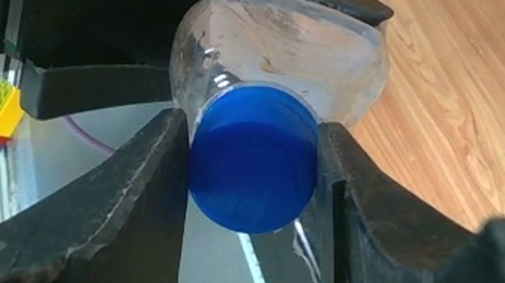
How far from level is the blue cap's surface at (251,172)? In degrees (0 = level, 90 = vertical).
52 deg.
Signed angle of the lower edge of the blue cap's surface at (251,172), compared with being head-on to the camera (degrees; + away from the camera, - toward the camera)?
20
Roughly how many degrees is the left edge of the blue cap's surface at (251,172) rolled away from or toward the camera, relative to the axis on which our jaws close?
1 deg away from the camera.
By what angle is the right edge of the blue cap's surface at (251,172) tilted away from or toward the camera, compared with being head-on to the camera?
4 deg toward the camera.
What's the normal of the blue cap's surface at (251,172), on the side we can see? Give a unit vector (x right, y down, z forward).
x=-0.07, y=0.30, z=-0.95
